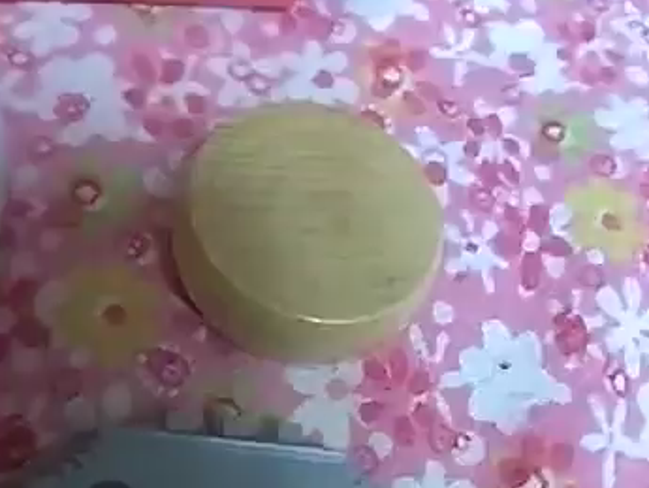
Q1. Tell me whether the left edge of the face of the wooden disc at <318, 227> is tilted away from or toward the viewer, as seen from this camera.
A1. toward the viewer

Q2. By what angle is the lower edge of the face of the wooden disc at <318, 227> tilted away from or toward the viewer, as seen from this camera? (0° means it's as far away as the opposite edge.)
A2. toward the viewer by 31°

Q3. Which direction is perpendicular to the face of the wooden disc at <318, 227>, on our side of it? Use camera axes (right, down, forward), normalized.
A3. [0.23, -0.50, -0.84]

